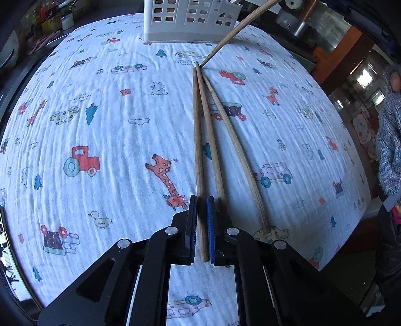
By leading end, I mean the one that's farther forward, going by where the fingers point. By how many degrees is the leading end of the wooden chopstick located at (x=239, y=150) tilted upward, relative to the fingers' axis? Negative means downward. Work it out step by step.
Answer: Ends: upper (x=202, y=72); lower (x=268, y=232)
Axis, lower to upper (right, down, forward): [-0.29, -0.91, 0.31]
Fingers: [0.00, -0.27, 0.96]
Result: 55
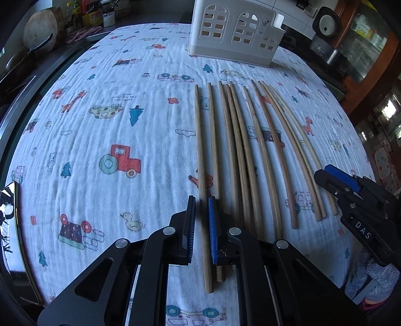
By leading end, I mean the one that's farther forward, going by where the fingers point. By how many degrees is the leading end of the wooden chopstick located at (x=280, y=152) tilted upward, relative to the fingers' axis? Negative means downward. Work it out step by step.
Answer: Ends: upper (x=251, y=79); lower (x=295, y=228)
Axis, lower to upper (right, down, forward): [-0.04, -0.90, 0.44]
Fingers: [0.00, -0.27, 0.96]
Result: 48
